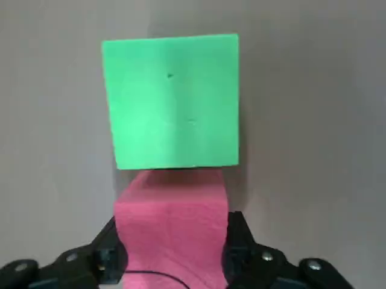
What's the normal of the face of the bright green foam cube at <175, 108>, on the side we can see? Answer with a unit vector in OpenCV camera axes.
(-0.03, 0.18, -0.98)
